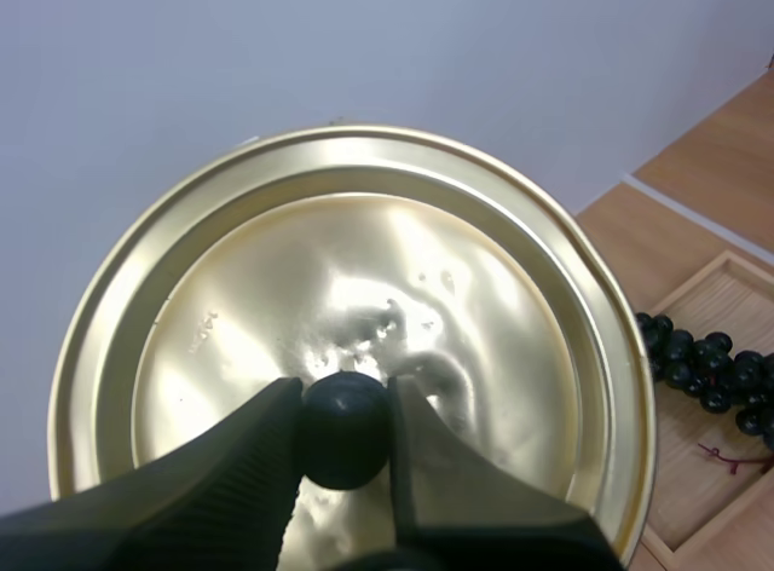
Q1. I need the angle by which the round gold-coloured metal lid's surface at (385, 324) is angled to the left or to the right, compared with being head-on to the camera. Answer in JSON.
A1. {"direction": "left", "degrees": 3}

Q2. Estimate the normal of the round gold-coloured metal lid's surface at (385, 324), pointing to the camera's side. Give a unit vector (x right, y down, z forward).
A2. [-0.04, -0.12, -0.99]

